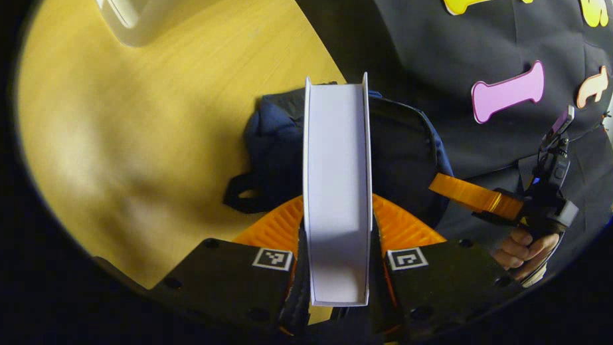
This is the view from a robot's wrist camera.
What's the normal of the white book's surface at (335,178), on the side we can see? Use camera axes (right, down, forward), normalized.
[-0.15, -0.07, -0.99]
